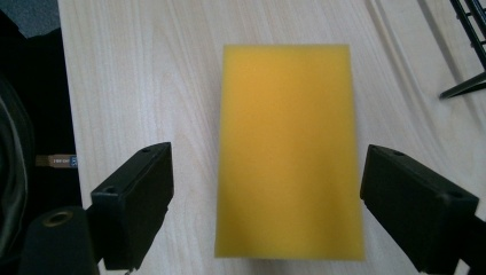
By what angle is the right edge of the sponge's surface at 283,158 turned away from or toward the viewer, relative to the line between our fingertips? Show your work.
Normal (right, down, forward): x=-0.04, y=-0.20, z=-0.98
Line between the fingertips: x=1.00, y=0.01, z=0.01
Result: 3° toward
